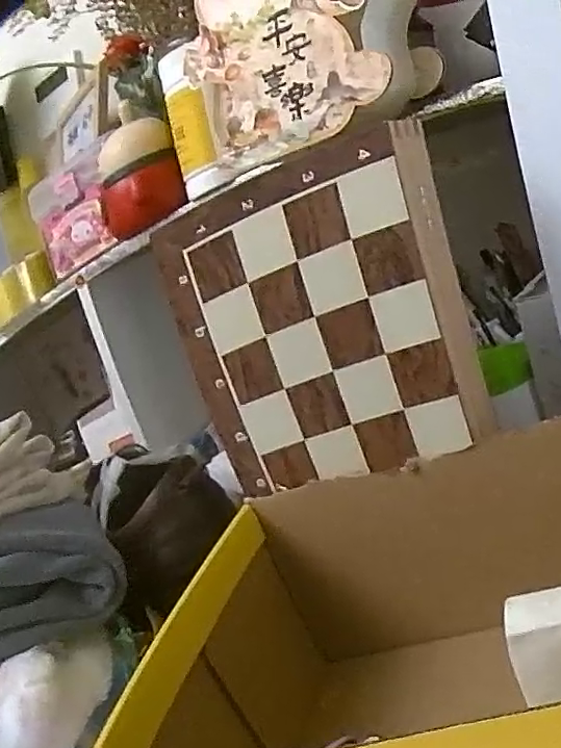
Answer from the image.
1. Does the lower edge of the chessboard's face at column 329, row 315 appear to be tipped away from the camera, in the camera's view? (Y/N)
Y
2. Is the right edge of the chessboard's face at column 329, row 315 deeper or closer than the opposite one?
Closer
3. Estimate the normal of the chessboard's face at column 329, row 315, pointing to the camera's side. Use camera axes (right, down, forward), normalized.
(-0.44, 0.33, -0.83)
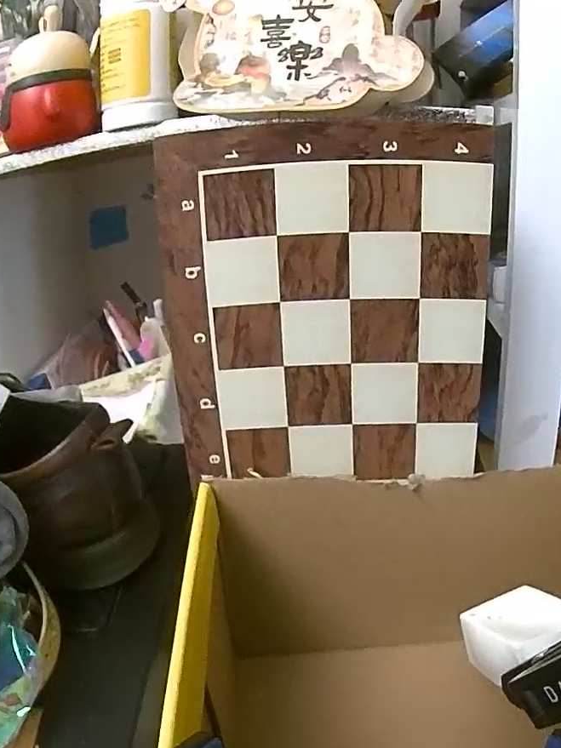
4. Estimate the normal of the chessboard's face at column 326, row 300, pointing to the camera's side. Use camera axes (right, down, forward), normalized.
(-0.09, 0.32, -0.94)
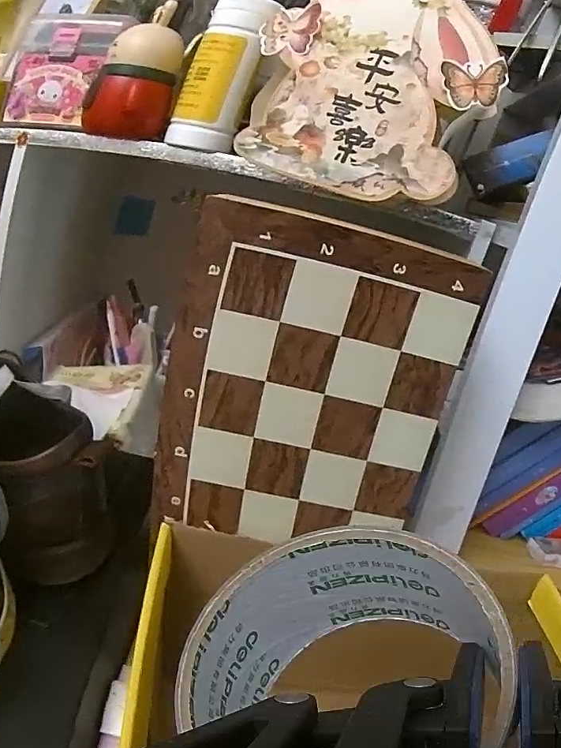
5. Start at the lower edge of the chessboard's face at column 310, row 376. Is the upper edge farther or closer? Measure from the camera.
Closer
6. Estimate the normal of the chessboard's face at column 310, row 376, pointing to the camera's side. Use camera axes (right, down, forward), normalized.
(-0.10, 0.30, -0.95)
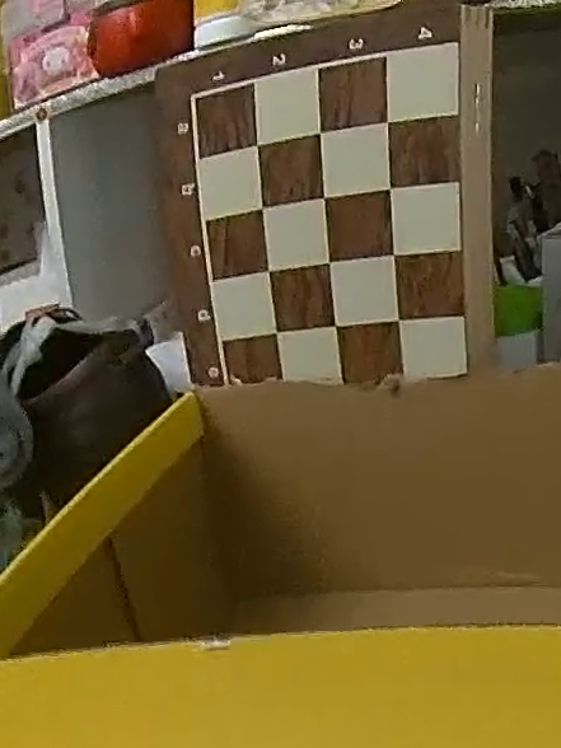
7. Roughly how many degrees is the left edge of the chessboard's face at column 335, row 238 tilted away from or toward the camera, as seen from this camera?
Away by 25 degrees
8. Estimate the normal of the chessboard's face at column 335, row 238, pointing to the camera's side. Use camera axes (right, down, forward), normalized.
(-0.44, 0.31, -0.84)
